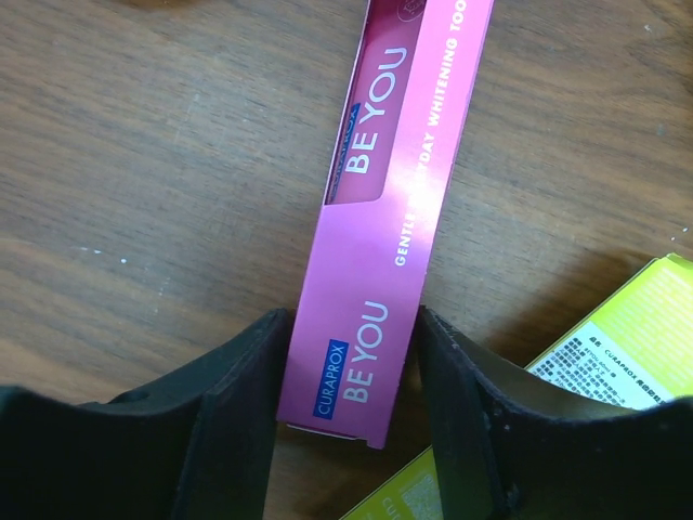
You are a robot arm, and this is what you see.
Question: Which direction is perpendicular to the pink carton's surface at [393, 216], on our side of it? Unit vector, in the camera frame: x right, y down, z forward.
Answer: x=-0.12, y=0.03, z=-0.99

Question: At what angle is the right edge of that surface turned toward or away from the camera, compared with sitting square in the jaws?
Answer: toward by 6°

